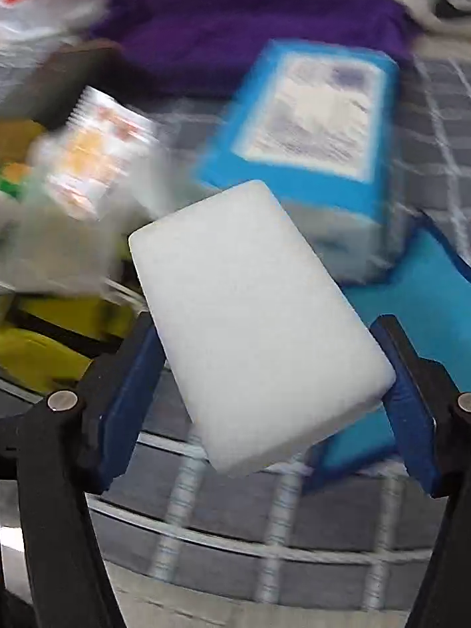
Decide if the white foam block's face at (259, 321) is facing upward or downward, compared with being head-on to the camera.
up
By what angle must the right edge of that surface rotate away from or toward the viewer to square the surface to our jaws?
turn it away from the viewer by 7°
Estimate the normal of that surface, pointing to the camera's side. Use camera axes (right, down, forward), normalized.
[-0.18, -0.45, -0.87]
